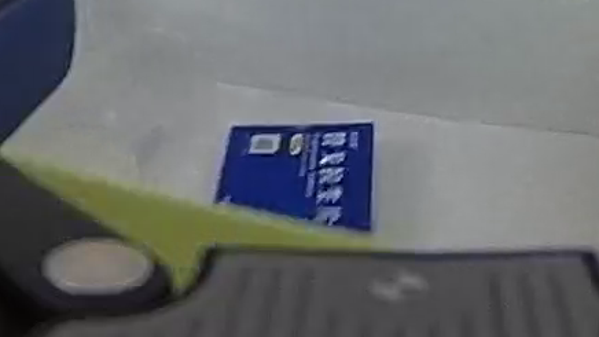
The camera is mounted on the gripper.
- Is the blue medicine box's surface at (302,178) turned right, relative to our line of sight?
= No.
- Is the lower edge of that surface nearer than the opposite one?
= Yes.
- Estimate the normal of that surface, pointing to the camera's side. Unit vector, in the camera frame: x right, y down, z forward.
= (-0.19, -0.69, -0.69)
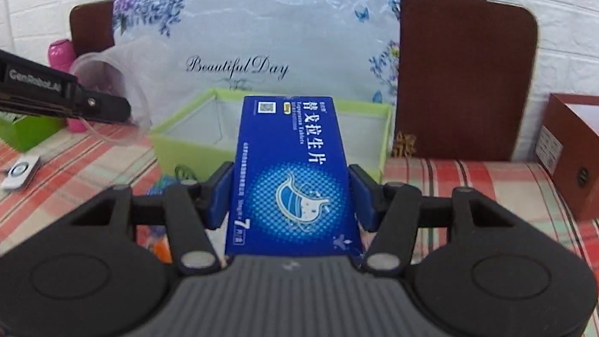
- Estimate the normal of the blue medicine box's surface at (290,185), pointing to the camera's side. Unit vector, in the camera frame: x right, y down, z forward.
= (0.02, -0.62, -0.78)
